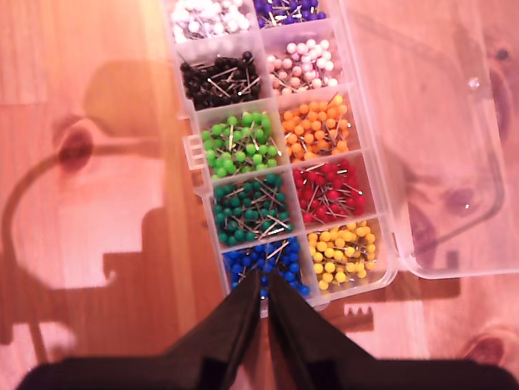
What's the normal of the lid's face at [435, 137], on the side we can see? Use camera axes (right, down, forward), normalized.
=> [0.12, -0.08, -0.99]
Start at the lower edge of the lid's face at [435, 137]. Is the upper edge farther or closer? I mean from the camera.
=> farther
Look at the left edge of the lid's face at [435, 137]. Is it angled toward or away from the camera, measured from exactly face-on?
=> toward the camera
